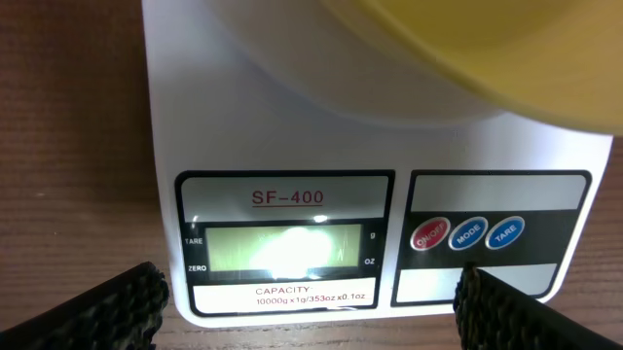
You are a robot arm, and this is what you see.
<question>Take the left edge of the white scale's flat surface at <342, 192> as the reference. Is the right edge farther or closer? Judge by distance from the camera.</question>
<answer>Farther</answer>
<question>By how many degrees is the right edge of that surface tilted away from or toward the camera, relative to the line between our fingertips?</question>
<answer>7 degrees away</answer>
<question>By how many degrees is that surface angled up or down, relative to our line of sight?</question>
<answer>22 degrees down</answer>
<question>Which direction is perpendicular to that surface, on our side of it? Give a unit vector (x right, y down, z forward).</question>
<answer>[0.11, 0.31, -0.94]</answer>
